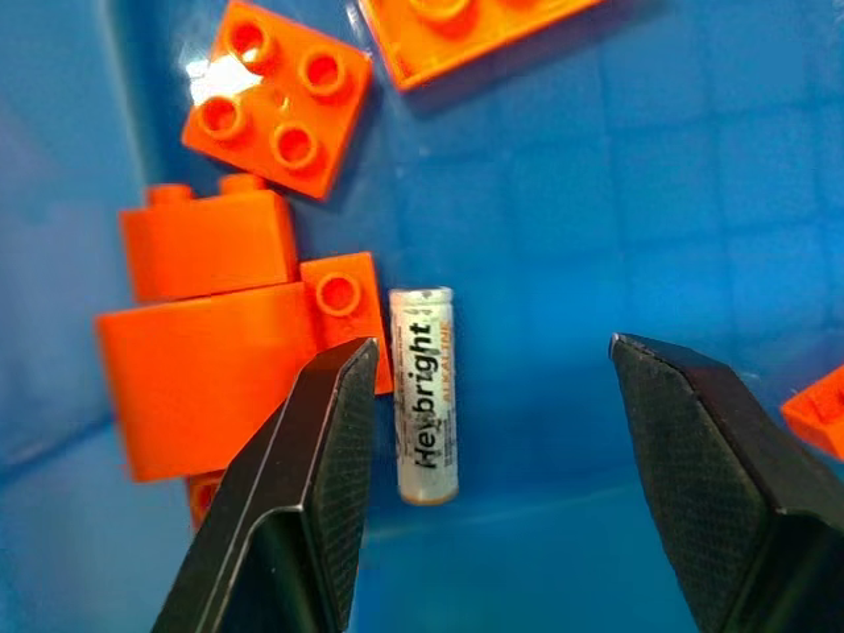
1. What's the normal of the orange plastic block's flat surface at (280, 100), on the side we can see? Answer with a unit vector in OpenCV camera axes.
x=0.21, y=0.17, z=-0.96
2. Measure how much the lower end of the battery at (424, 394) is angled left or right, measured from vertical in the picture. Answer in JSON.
{"direction": "right", "degrees": 3}
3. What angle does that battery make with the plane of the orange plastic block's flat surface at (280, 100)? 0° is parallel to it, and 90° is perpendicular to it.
6 degrees.
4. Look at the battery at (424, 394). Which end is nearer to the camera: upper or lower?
Upper.
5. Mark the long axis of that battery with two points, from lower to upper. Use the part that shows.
(431, 504) and (418, 289)
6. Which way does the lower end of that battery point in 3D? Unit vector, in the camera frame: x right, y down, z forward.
x=0.06, y=0.99, z=0.09
